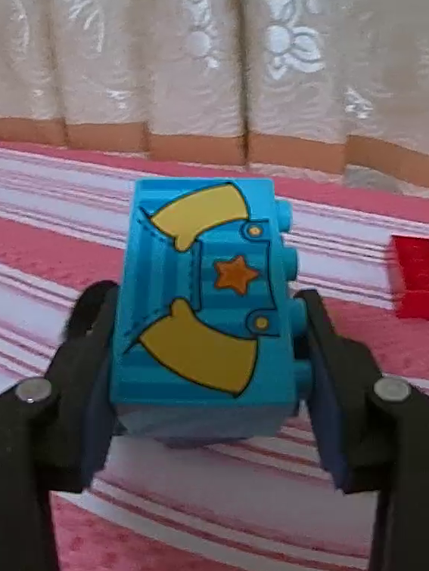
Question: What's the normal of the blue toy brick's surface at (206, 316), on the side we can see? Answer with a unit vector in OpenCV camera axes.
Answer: x=0.02, y=-0.51, z=-0.86

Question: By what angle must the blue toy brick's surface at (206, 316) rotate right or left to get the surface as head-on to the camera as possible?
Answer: 0°

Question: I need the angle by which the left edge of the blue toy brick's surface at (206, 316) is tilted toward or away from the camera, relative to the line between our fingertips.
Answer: 0°

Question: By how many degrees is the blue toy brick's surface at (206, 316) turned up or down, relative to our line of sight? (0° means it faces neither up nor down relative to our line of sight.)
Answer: Up by 27°

